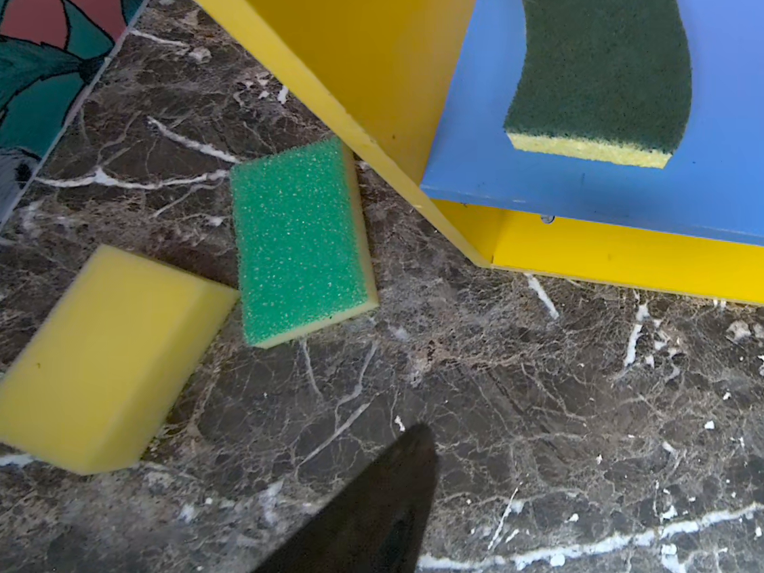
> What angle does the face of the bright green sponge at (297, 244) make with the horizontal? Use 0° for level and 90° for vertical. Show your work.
Normal (right, down, forward): x=-0.38, y=-0.18, z=-0.91
Up: x=-0.39, y=-0.20, z=-0.90
Result: 1 deg
